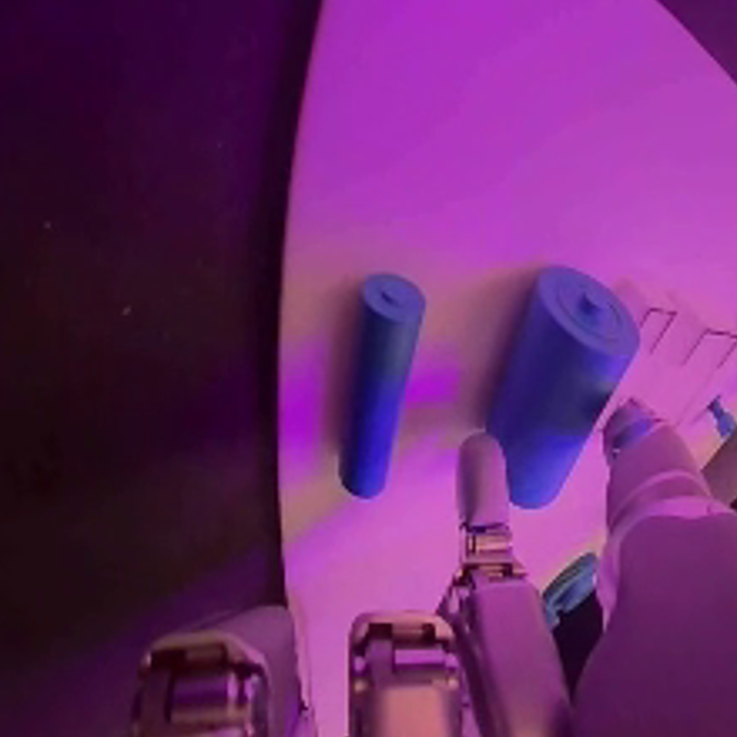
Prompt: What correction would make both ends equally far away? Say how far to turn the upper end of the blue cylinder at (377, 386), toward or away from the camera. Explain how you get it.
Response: Ends: upper (398, 276); lower (361, 497)
Axis, lower to upper (right, down, forward): (0.15, -0.78, -0.61)
Result: Turn it 41° away from the camera

